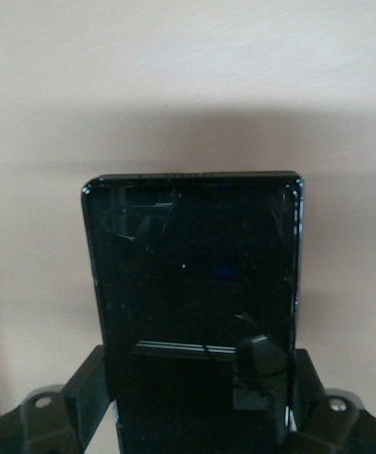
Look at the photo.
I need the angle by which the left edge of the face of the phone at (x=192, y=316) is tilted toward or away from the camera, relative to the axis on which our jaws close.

Away by 4 degrees

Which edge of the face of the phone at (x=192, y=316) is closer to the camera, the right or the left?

Right

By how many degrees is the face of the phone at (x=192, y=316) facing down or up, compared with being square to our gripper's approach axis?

Down by 11 degrees

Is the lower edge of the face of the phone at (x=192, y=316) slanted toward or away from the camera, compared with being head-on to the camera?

Away

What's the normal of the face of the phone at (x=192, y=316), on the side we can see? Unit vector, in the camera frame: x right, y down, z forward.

x=-0.16, y=0.31, z=-0.94

